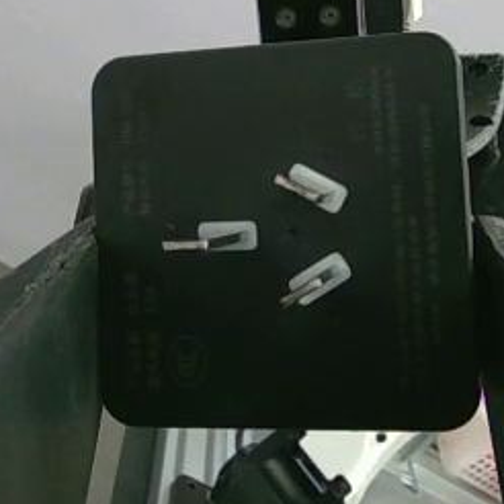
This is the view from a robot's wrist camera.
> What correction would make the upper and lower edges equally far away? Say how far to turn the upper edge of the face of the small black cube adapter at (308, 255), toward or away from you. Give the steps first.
Normal (right, down, forward): [-0.18, 0.13, -0.97]
Result: turn it 8 degrees away from me
